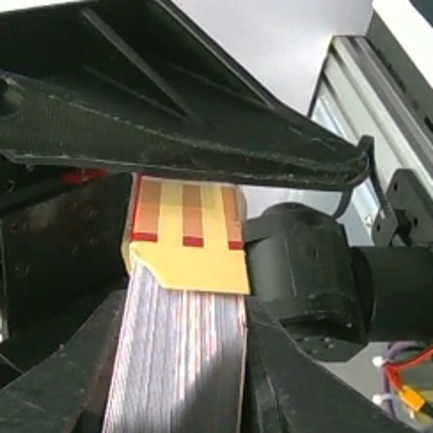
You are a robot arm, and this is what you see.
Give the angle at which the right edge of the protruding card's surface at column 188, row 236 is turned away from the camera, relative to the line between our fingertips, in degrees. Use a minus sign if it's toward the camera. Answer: 7
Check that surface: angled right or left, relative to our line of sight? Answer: right
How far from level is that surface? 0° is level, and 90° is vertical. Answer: 89 deg
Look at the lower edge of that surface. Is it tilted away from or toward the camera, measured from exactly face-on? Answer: toward
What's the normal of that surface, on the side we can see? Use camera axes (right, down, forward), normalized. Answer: (0.13, -0.91, -0.39)
